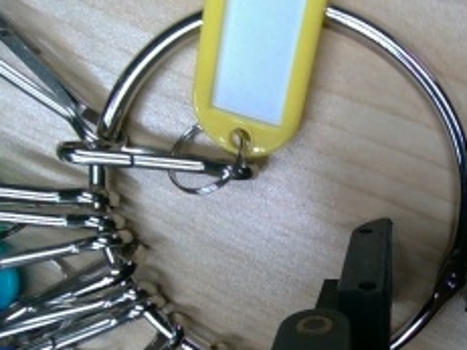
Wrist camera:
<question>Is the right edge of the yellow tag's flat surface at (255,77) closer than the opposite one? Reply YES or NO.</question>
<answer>YES</answer>
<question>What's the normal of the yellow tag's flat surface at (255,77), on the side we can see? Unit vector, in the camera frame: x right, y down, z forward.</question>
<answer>x=-0.31, y=0.23, z=-0.92</answer>
